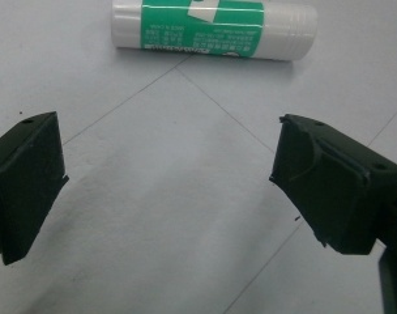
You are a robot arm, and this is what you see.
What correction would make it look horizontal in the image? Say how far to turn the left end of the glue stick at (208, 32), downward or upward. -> Turn it down by 3°
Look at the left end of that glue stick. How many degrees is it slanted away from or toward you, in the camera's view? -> Toward by 8°
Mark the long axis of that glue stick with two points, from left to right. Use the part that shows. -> (111, 27) and (315, 37)
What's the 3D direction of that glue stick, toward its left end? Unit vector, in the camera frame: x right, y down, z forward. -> (-0.99, -0.06, -0.13)
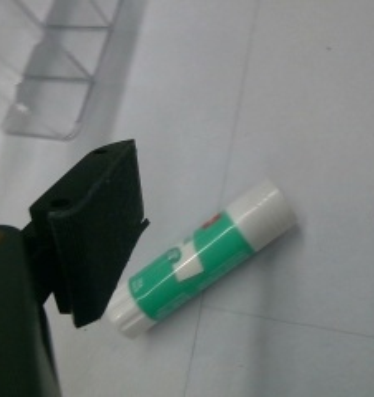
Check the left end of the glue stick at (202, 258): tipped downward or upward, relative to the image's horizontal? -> Down
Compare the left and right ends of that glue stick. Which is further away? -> Left
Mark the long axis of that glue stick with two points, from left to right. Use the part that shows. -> (114, 327) and (283, 195)
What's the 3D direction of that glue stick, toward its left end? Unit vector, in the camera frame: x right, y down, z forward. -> (-0.78, 0.61, 0.12)
